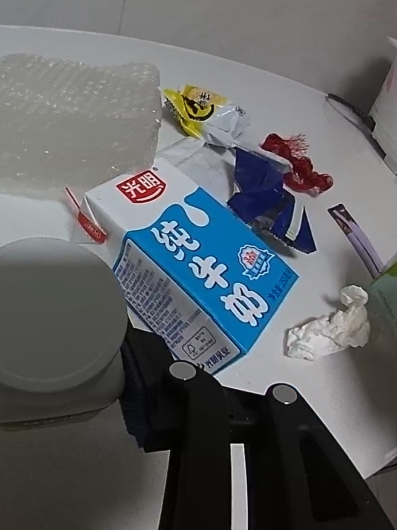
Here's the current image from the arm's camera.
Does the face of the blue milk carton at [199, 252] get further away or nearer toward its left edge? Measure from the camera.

nearer

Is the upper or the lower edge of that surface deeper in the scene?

upper

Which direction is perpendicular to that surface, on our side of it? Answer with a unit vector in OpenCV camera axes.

(0.41, -0.57, -0.71)

